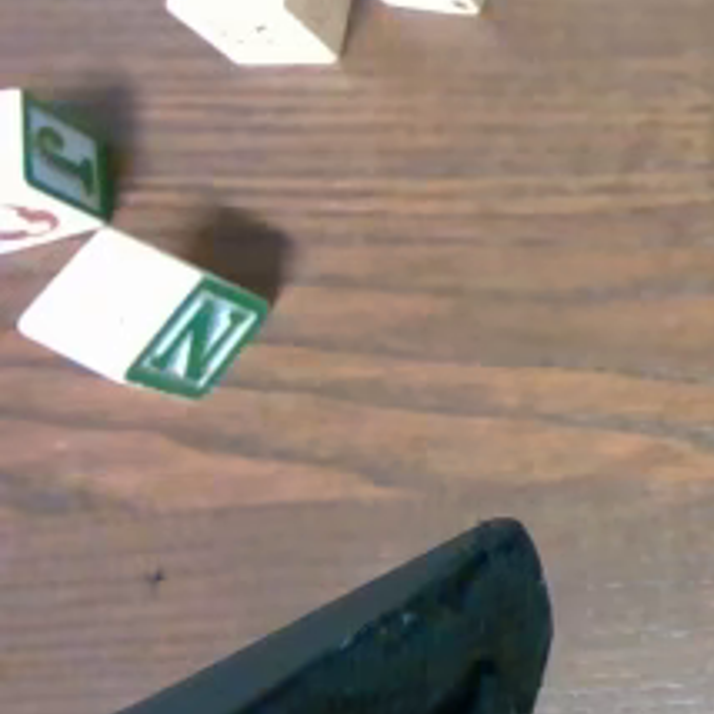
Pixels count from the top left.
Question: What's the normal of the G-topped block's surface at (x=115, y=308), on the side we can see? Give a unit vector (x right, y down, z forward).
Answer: [-0.47, -0.24, -0.85]

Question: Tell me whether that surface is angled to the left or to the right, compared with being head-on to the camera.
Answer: left

